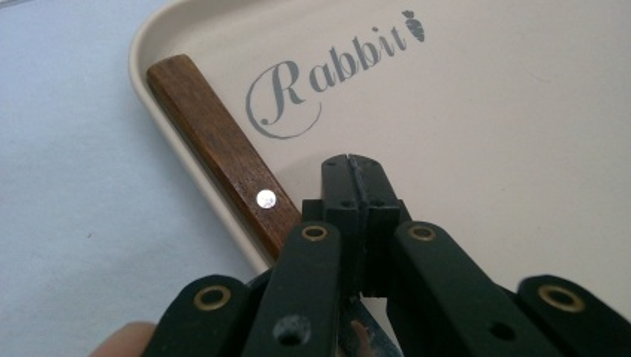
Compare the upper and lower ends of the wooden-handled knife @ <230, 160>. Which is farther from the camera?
Upper.
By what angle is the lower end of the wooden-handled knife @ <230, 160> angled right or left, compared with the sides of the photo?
Right by 35°.
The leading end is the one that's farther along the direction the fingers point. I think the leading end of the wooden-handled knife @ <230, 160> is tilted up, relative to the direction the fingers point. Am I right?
Yep.
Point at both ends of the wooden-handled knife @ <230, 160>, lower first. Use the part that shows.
<292, 248> and <161, 60>
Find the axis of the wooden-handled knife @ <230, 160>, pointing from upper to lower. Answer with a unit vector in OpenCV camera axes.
(0.59, 0.78, -0.21)
